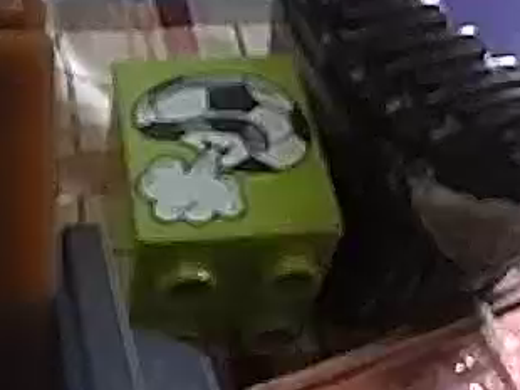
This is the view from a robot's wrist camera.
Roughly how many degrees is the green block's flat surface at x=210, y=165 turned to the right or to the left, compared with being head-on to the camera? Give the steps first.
Normal (right, down, forward): x=0.14, y=-0.63, z=-0.76
Result: right by 8 deg

